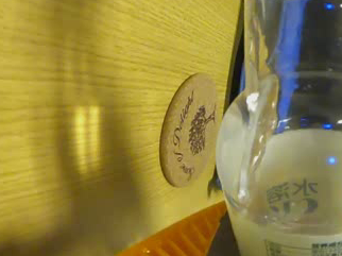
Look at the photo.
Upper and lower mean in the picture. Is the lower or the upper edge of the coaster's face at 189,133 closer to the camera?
Upper.

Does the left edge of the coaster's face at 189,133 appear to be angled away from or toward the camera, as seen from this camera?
Toward.

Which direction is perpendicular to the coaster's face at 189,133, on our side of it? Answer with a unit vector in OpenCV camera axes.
(0.88, 0.22, -0.43)

